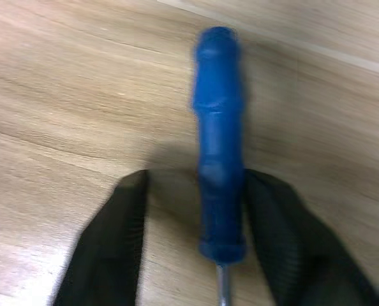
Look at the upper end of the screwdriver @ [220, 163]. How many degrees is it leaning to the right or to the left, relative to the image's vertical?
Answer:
2 degrees left.
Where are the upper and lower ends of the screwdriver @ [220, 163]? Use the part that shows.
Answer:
[216, 27] and [223, 305]
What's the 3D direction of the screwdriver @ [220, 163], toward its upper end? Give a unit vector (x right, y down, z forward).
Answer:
x=-0.03, y=-1.00, z=0.01
